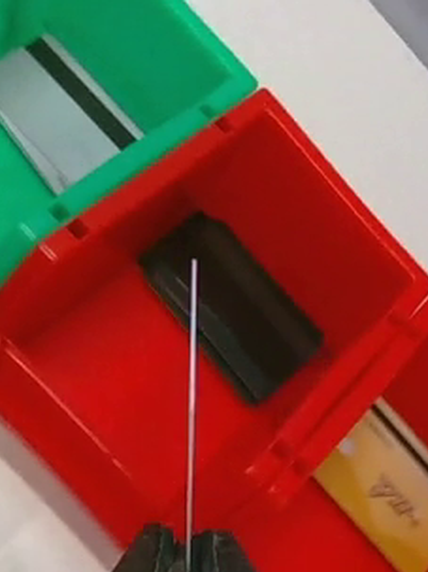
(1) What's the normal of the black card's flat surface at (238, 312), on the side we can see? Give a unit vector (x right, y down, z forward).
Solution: x=0.38, y=-0.42, z=-0.82
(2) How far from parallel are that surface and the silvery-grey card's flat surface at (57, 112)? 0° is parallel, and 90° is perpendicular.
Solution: 2°
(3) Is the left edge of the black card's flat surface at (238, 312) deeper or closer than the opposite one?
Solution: closer
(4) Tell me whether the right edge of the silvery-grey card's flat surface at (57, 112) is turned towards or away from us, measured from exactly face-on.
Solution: away
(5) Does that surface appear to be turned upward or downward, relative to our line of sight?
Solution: up
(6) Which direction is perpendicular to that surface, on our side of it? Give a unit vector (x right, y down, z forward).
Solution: x=0.36, y=-0.40, z=-0.84
